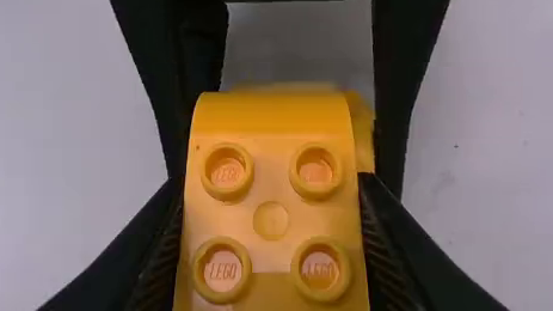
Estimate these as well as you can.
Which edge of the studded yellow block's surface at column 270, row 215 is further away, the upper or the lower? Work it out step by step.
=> Normal (right, down, forward): [0.00, -0.28, -0.96]
Result: the upper edge
